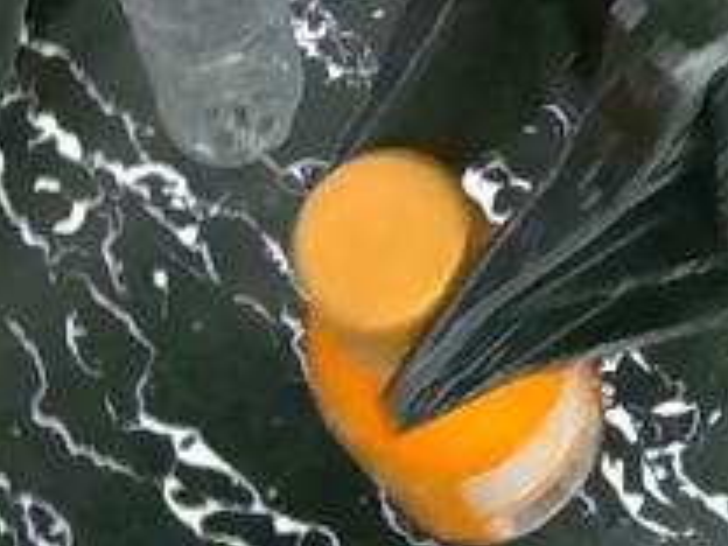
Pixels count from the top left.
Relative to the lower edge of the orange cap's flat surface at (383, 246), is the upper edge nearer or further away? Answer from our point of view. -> further away
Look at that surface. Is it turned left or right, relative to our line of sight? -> left
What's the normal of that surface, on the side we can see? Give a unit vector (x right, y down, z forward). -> (-0.21, -0.27, -0.94)
